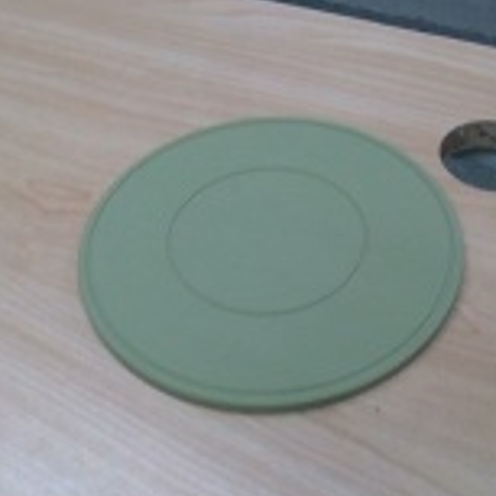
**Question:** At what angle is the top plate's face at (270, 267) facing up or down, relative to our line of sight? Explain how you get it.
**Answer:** Normal (right, down, forward): [-0.10, -0.66, -0.74]
Result: 40 degrees up

